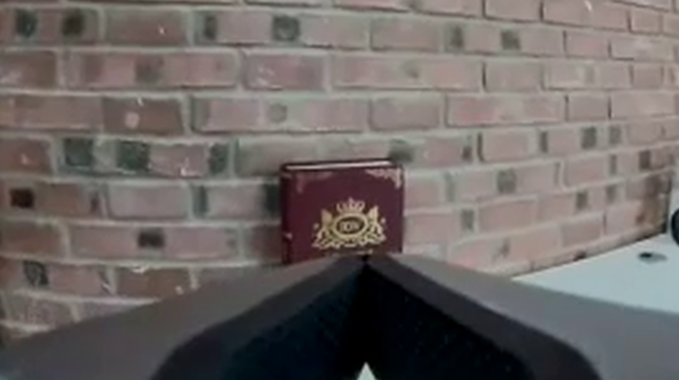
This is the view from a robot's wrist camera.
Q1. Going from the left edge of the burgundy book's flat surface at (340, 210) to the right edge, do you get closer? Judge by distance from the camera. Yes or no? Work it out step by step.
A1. Normal (right, down, forward): [0.24, 0.24, -0.94]
Result: No.

